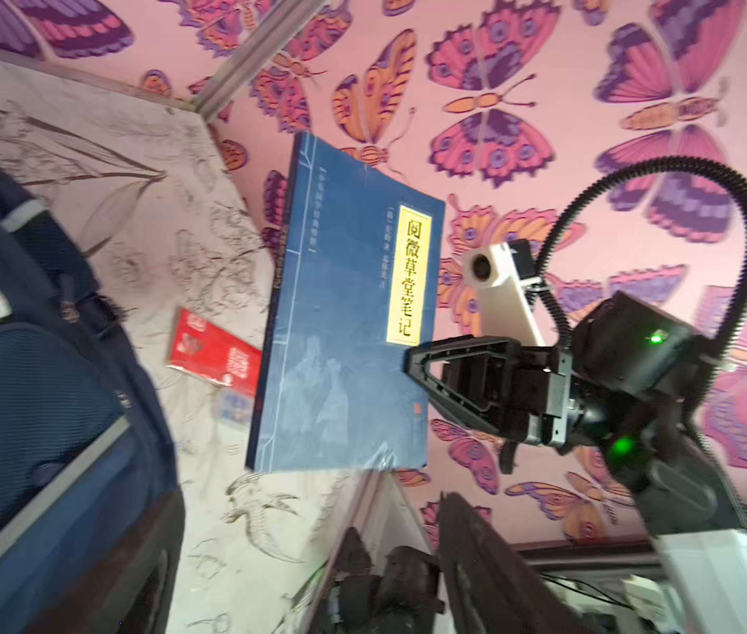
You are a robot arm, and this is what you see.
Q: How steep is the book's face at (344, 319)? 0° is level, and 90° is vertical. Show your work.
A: Normal (right, down, forward): [0.65, -0.01, -0.76]
Up: [0.86, -0.37, -0.36]
Result: 34°
